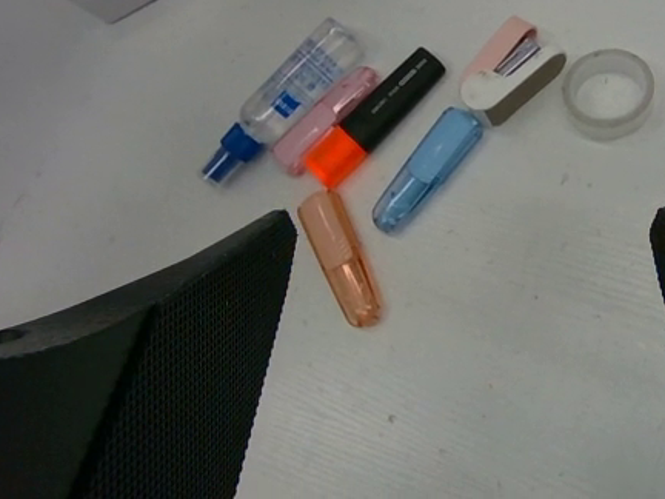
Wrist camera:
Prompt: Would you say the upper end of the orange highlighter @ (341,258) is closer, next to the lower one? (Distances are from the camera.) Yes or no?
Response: no

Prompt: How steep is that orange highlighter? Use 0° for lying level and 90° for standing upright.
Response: 4°

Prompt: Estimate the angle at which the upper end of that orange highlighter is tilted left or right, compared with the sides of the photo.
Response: left by 23°

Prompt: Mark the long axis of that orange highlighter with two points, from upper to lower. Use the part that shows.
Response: (314,193) and (369,325)

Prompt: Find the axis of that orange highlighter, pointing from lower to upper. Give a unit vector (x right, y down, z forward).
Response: [-0.37, -0.88, 0.30]

